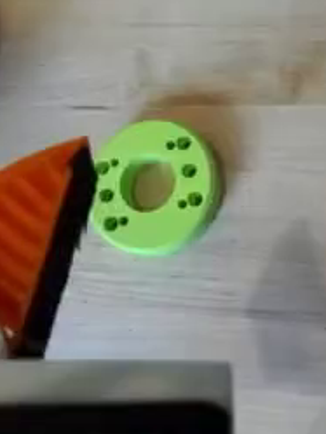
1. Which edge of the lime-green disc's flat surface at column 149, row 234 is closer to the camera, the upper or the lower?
lower
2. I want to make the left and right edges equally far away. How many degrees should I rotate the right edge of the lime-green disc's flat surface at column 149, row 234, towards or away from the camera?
turn it 21 deg away from the camera
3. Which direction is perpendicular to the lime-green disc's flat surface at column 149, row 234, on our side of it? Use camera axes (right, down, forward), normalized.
(-0.33, -0.22, -0.92)
